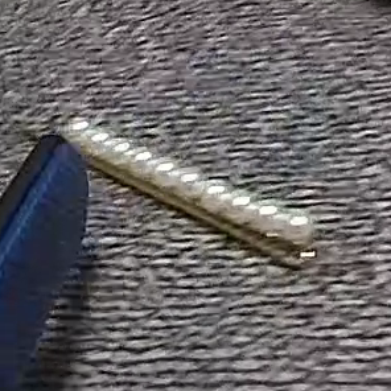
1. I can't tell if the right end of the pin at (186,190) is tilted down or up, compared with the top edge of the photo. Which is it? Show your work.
Ends: right (314,248); left (60,128)
Result: Down
